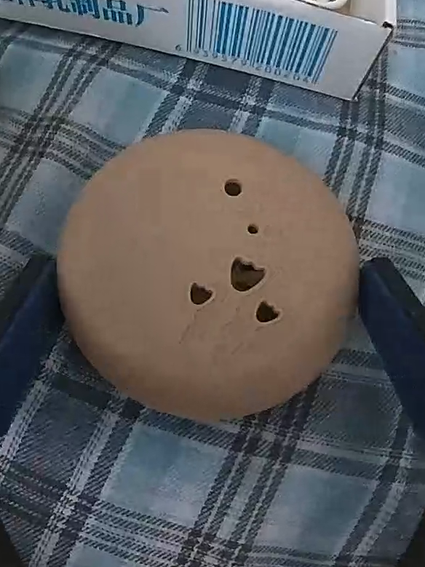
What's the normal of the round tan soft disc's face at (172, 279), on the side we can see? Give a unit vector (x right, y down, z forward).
x=0.07, y=-0.26, z=-0.96
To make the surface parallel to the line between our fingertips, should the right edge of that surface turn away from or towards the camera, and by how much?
Turn it 3 degrees towards the camera.
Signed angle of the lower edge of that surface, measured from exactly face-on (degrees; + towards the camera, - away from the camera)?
15
